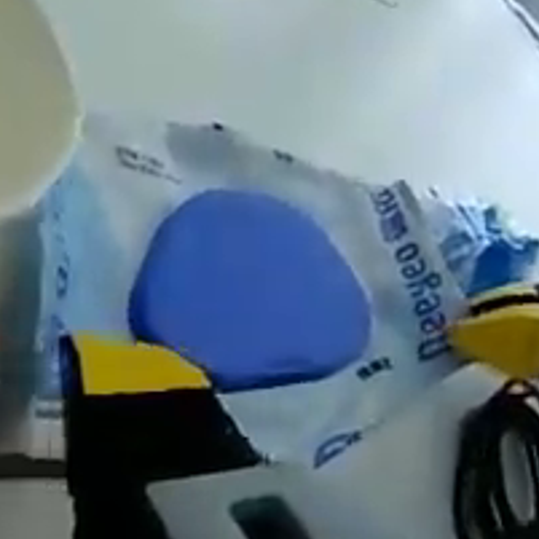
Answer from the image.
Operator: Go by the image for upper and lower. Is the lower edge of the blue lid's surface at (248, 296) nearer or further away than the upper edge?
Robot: Nearer.
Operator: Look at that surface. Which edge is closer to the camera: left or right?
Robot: The left edge.
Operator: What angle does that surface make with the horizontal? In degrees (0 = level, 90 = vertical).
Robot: 3 degrees.
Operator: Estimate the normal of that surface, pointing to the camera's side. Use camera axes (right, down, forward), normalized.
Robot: (0.68, -0.37, -0.64)
